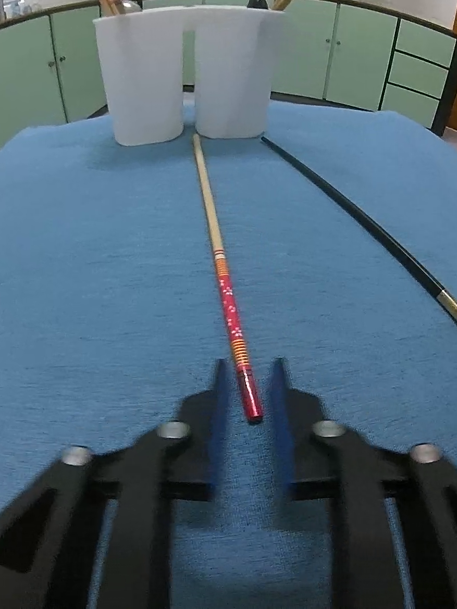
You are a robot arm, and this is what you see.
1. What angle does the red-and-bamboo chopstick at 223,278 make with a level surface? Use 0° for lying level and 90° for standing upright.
0 degrees
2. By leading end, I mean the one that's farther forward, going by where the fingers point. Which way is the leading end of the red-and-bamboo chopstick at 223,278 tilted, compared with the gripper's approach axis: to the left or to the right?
to the left
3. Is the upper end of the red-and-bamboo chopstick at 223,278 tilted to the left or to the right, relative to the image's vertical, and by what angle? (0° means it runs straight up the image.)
12 degrees to the left
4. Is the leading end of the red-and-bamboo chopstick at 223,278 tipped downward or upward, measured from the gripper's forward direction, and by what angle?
36 degrees upward
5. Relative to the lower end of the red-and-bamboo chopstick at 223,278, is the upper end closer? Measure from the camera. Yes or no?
no
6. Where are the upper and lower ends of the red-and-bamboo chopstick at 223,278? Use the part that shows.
195,133 and 255,422
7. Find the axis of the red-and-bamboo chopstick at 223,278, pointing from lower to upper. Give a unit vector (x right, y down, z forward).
(-0.17, -0.80, 0.58)
